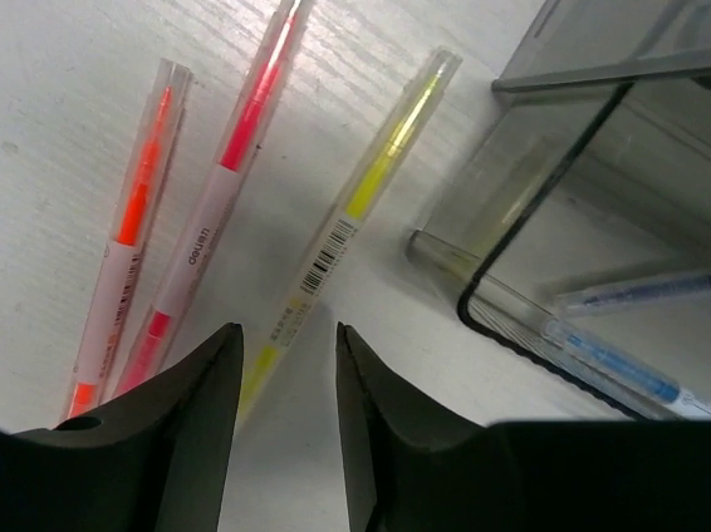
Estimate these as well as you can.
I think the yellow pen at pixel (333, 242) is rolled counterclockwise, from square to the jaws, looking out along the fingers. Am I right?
no

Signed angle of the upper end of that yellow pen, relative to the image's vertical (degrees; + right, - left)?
30

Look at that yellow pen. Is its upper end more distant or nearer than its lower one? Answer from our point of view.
nearer

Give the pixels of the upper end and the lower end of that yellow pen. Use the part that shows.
(445, 49) and (228, 422)

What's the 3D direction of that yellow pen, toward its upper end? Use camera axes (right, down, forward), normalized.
x=0.51, y=-0.84, z=-0.18

